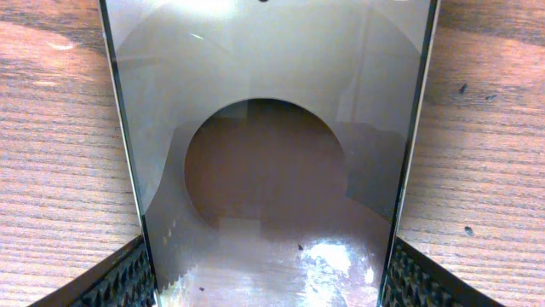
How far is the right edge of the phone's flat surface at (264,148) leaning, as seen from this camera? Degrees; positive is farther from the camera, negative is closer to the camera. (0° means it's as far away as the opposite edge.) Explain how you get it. Normal (right, down, forward): x=-0.01, y=0.32, z=-0.95
Result: -2
